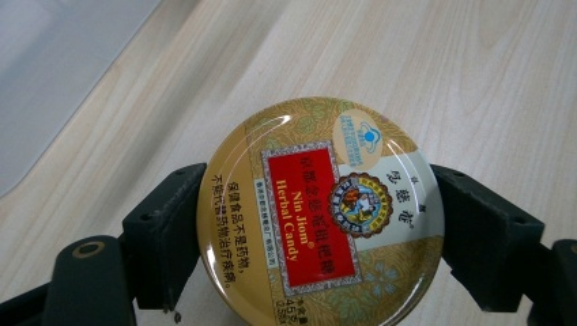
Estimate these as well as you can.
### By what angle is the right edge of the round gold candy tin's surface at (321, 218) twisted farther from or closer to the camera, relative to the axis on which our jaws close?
closer by 1 degree

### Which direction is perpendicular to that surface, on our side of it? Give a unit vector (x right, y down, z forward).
x=-0.01, y=-0.17, z=-0.99

